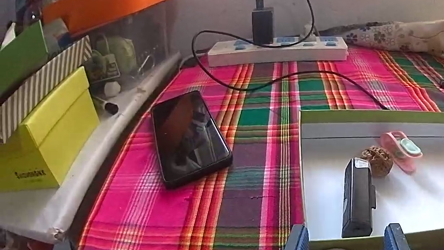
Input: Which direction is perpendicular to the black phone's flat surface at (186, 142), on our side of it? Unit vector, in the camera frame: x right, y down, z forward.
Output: x=-0.17, y=-0.80, z=-0.58
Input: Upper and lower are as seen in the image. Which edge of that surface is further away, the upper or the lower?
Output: The upper edge.
